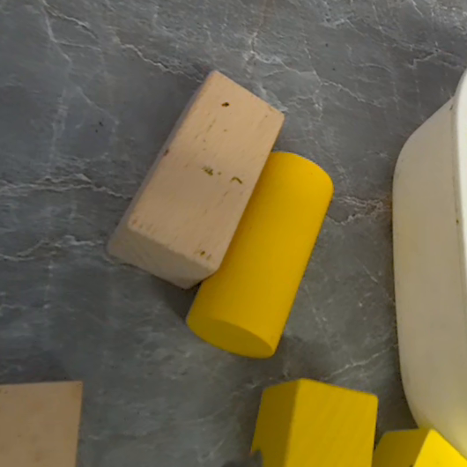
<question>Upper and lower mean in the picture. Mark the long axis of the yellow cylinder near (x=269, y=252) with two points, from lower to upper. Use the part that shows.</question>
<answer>(x=225, y=350) and (x=309, y=160)</answer>
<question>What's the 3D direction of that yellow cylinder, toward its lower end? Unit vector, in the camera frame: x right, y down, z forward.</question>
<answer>(-0.41, 0.84, -0.36)</answer>
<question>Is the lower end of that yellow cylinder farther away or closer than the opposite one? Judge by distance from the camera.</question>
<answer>Closer</answer>
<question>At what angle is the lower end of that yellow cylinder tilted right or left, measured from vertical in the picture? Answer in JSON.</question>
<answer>{"direction": "left", "degrees": 24}</answer>
